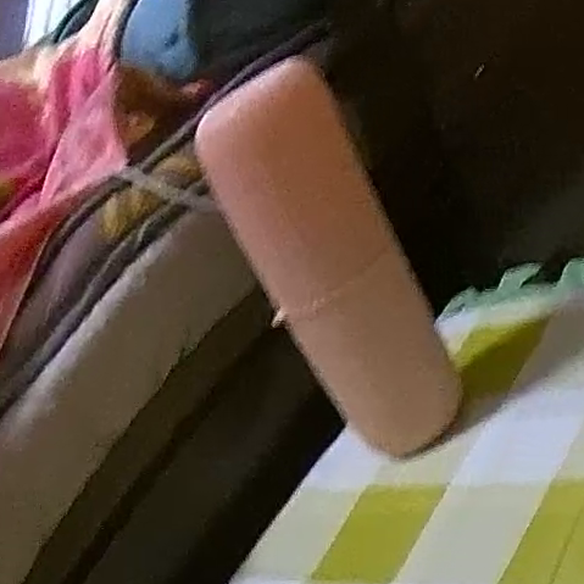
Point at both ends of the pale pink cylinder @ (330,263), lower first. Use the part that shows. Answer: (424,446) and (251,77)
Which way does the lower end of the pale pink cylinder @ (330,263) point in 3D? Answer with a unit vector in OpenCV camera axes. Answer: (0.49, 0.81, 0.32)
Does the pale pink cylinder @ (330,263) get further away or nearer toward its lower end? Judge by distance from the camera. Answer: further away
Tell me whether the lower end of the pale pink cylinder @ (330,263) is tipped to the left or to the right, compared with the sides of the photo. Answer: right
